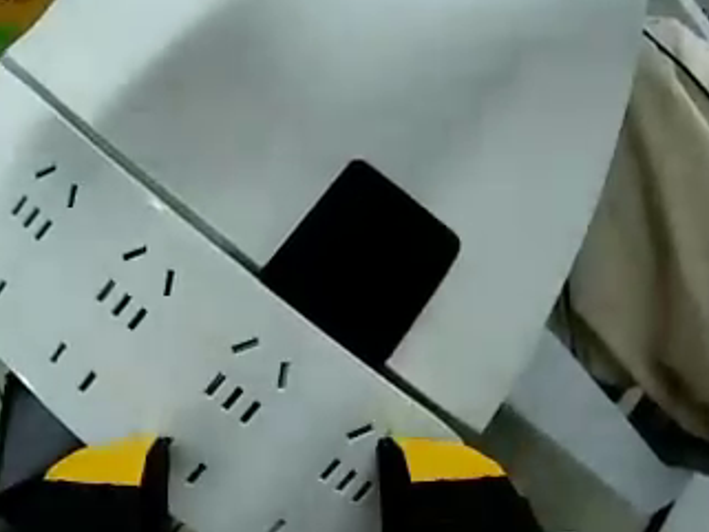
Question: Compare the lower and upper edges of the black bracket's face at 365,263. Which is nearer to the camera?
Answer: lower

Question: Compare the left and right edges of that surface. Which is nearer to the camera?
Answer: left

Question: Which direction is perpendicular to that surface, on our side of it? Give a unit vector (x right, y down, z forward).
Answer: (0.25, -0.18, -0.95)

